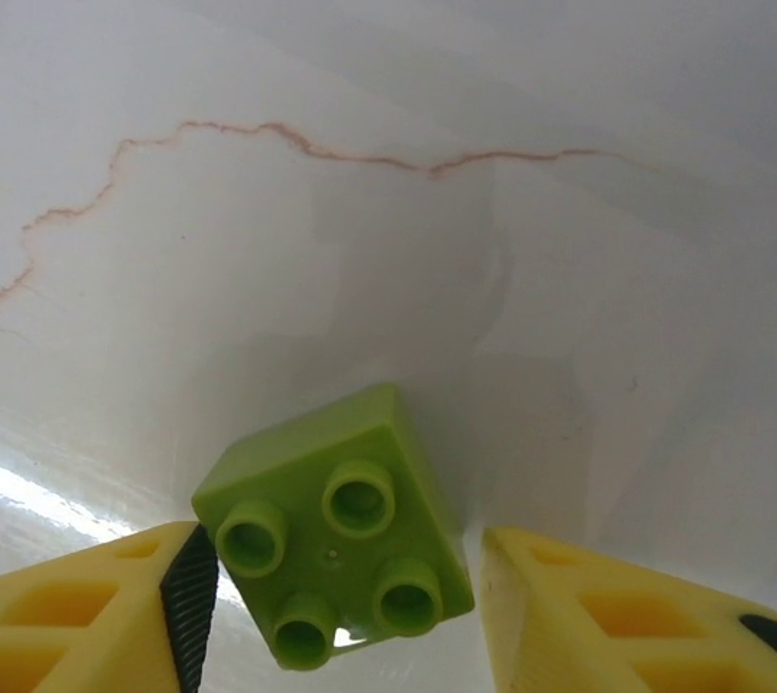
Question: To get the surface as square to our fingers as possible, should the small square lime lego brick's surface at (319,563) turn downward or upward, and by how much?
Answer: Turn it down by 17°

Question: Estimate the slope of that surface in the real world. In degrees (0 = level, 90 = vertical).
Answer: 4°

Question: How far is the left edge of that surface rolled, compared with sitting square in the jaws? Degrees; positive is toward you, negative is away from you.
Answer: -3

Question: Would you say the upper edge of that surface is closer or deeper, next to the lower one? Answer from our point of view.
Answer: Closer

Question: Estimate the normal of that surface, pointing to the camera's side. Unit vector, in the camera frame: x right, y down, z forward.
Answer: (0.03, 0.17, -0.98)

